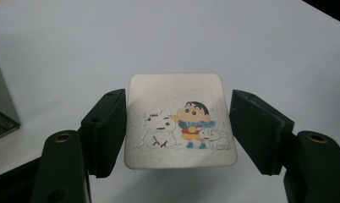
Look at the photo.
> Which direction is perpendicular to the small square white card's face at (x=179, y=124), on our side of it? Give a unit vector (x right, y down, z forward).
x=0.03, y=-0.44, z=-0.90
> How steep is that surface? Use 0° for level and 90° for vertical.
5 degrees
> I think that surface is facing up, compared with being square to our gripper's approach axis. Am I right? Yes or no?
Yes
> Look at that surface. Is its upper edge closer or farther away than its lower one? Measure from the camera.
Farther away
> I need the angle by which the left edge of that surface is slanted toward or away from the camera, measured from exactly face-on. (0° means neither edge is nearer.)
Toward by 5 degrees
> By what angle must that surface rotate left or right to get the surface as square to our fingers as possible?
Turn it left by 1 degree
